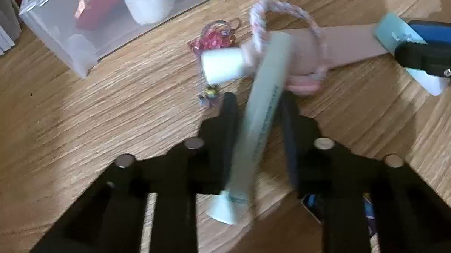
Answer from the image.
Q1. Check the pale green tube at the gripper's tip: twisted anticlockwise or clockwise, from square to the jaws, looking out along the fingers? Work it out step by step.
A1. Ends: upper 284,32; lower 226,223
Axis, lower to upper (right, down, forward): (0.32, -0.94, 0.09)
Fingers: (0.12, -0.59, 0.80)
Result: Clockwise.

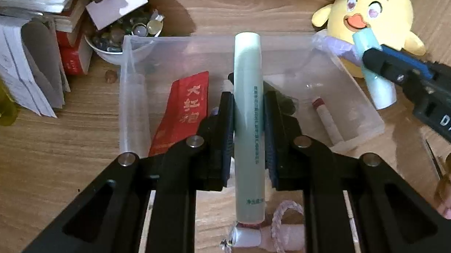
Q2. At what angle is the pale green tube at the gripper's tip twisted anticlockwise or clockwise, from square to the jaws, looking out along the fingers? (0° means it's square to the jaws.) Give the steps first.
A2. Ends: upper 248,32; lower 251,224
Axis, lower to upper (right, down, forward): (0.00, -1.00, -0.01)
Fingers: (0.09, -0.60, 0.80)
Result: Anticlockwise by 1°.

